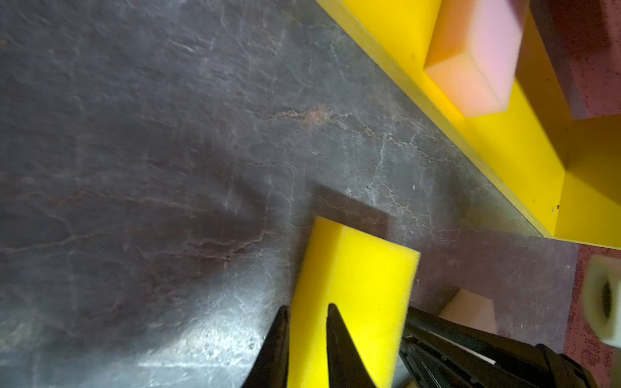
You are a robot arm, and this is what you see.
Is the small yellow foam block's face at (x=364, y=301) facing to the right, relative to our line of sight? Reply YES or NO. YES
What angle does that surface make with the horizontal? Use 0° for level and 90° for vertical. 2°
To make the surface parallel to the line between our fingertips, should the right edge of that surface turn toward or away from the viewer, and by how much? turn it 27° toward the viewer
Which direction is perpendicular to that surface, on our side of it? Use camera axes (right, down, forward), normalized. [0.47, 0.05, -0.88]
